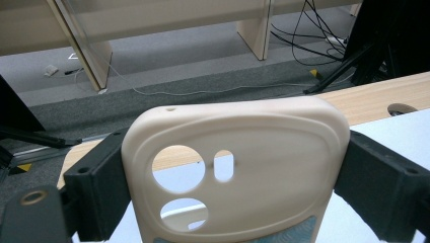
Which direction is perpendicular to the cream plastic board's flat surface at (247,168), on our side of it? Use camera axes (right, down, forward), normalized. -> x=0.08, y=0.38, z=-0.92
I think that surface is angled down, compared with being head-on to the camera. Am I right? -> Yes.
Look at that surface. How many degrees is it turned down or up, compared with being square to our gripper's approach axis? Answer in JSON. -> {"direction": "down", "degrees": 5}
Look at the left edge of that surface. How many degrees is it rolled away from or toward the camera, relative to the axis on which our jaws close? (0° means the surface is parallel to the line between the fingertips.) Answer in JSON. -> {"direction": "toward", "degrees": 4}
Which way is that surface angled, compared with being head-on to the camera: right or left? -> Right.
